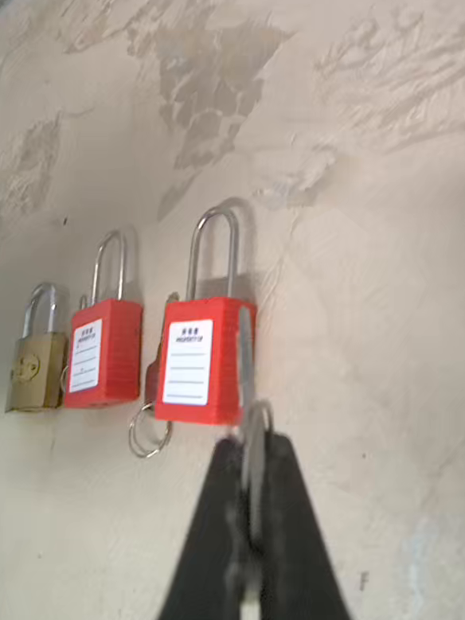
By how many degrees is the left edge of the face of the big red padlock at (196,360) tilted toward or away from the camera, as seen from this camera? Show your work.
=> Normal (right, down, forward): [-0.70, -0.15, -0.70]
Result: Away by 48 deg.
